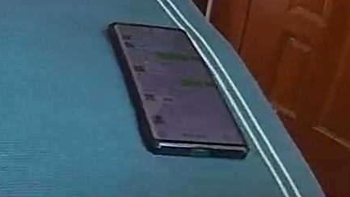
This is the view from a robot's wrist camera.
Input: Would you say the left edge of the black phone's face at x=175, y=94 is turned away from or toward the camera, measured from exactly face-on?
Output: Toward the camera.
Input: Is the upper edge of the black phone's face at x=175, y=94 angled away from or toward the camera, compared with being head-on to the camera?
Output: Away from the camera.
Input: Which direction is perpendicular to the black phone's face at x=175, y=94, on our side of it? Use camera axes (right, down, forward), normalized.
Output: x=0.26, y=-0.81, z=-0.53
